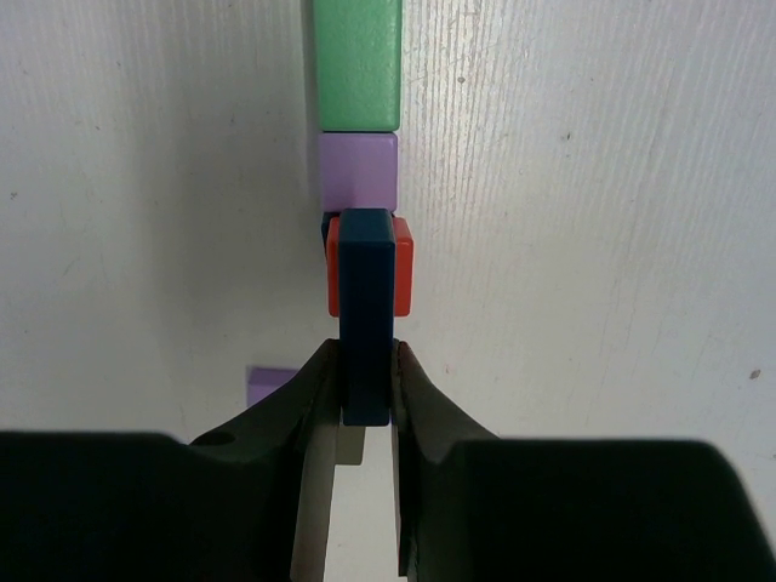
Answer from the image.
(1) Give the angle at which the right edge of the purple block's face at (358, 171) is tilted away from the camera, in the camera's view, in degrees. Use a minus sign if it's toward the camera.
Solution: 0
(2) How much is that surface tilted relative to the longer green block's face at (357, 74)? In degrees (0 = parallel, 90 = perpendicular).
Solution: 2°
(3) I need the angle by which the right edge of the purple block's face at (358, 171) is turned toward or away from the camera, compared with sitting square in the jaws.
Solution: 4° away
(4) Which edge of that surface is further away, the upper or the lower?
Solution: lower
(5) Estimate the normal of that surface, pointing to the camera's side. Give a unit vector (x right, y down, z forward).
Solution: x=0.06, y=0.39, z=-0.92
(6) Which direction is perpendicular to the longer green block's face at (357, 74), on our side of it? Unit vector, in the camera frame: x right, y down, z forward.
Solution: x=0.07, y=0.42, z=-0.90
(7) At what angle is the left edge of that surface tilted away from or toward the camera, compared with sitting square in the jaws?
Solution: 4° toward
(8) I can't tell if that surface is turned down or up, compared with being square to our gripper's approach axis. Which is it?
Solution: up
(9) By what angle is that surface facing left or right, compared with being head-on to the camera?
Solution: 0°
